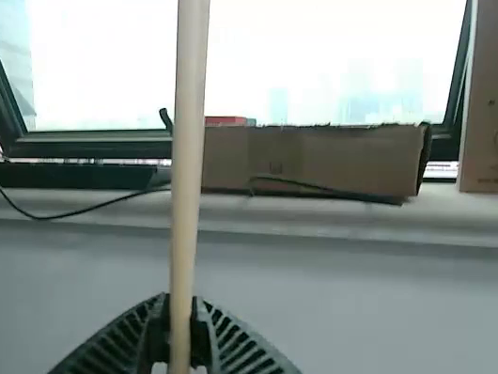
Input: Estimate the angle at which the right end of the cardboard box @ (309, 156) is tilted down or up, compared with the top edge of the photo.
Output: down by 4 degrees
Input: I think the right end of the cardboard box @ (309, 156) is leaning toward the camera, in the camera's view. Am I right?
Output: yes
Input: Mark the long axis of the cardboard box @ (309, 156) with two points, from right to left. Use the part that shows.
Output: (428, 163) and (204, 149)
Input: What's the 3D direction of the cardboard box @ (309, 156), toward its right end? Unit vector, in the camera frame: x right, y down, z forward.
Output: x=0.96, y=0.09, z=-0.27
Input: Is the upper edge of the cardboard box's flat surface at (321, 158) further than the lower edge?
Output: no
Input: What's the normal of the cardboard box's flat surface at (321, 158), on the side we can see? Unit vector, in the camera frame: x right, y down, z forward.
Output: x=-0.28, y=0.21, z=-0.94
